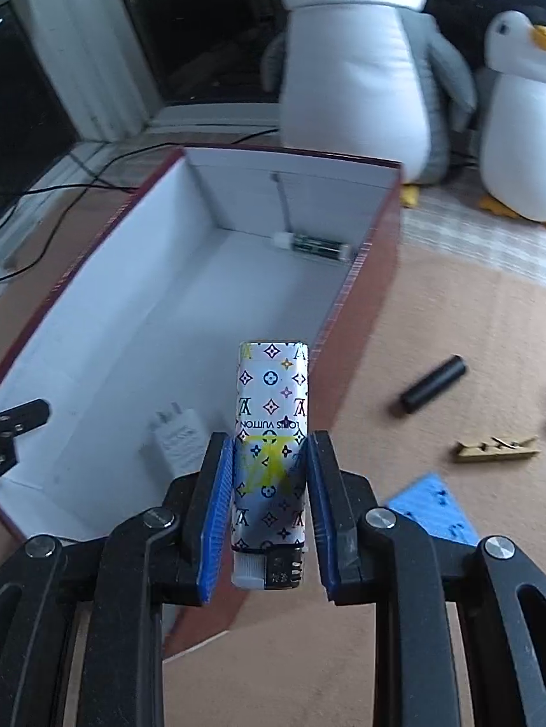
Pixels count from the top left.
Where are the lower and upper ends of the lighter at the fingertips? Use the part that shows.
[262, 590] and [279, 340]

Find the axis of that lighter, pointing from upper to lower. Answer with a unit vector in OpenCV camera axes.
[-0.06, 0.98, -0.21]

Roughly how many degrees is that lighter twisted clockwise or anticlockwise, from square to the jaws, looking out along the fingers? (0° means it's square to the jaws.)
4 degrees clockwise

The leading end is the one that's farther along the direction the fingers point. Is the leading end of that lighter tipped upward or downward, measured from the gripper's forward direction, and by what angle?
60 degrees upward

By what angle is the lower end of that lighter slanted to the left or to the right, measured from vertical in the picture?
4 degrees to the left

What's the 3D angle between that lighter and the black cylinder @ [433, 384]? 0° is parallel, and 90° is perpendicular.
54 degrees

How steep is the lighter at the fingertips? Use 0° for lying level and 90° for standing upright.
16 degrees

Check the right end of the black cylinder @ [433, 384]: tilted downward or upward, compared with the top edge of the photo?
upward

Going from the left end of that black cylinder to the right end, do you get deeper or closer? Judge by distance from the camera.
deeper

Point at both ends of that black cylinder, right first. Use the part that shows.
[463, 360] and [401, 408]

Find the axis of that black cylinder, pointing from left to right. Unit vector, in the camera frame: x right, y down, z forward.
[0.85, -0.52, 0.09]

